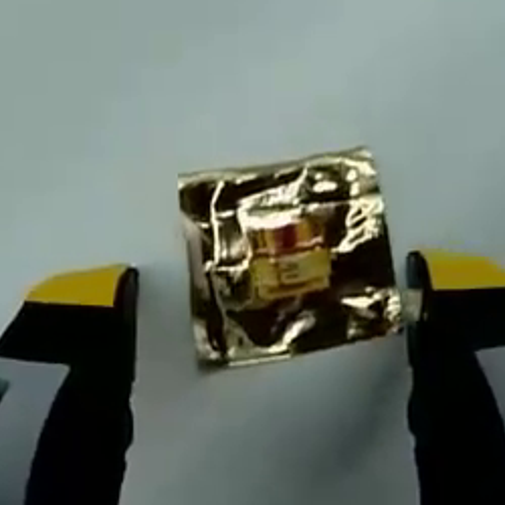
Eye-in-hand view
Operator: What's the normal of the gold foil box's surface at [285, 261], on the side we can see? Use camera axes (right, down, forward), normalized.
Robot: x=-0.03, y=-0.05, z=-1.00
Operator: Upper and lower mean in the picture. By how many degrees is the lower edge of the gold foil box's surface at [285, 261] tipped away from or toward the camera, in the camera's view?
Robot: 2° toward
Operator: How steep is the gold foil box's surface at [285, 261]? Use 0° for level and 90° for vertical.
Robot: 0°
